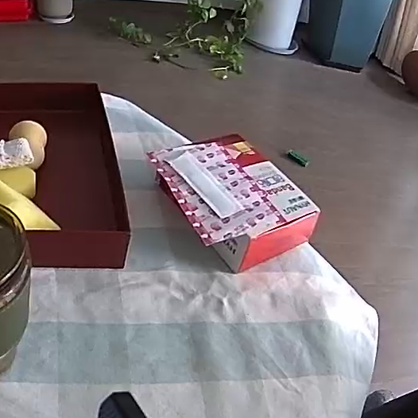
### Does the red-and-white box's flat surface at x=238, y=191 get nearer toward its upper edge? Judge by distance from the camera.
No.

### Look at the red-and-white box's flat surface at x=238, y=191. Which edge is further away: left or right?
The right edge.

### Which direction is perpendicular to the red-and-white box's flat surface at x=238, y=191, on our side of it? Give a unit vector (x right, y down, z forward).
x=0.26, y=-0.74, z=-0.62

